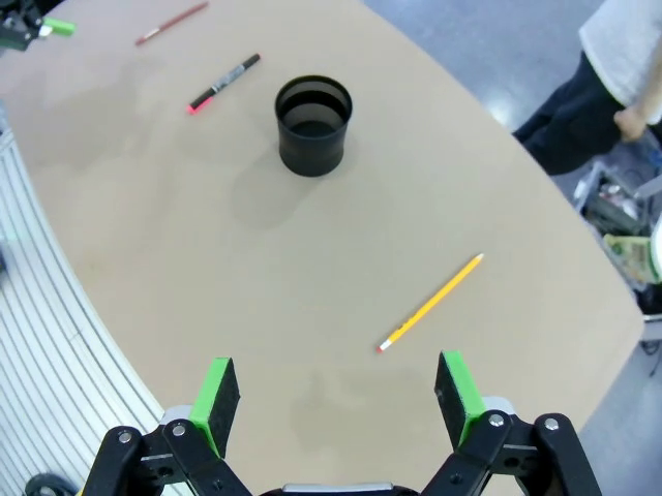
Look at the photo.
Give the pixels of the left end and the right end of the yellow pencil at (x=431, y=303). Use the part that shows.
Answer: (x=377, y=351) and (x=482, y=253)
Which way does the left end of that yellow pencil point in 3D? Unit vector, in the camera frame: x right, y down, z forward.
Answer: [-0.76, 0.62, -0.18]
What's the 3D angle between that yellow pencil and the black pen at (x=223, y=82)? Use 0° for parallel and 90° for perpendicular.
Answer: 8 degrees.
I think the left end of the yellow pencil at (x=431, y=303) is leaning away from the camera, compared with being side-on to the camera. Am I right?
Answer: No.
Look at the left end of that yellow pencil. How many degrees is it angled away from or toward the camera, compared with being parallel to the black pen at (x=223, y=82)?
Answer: 1 degree toward.
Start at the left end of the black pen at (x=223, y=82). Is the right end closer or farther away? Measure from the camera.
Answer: Farther away.
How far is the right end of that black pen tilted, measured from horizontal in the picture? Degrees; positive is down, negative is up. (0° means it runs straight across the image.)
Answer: -39
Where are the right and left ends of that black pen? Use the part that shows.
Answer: (x=259, y=55) and (x=188, y=111)
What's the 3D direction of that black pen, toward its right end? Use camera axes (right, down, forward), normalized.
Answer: [0.67, -0.71, 0.20]
